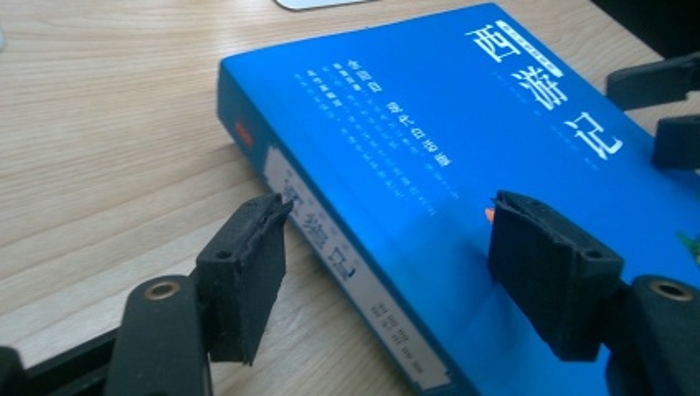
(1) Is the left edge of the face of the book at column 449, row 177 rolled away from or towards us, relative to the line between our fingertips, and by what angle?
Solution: 17° towards us
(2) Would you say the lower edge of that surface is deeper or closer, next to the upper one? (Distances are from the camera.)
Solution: Closer
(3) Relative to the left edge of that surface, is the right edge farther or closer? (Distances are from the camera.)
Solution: Farther
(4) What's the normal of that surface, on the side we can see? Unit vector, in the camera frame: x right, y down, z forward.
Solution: (0.28, -0.50, -0.82)
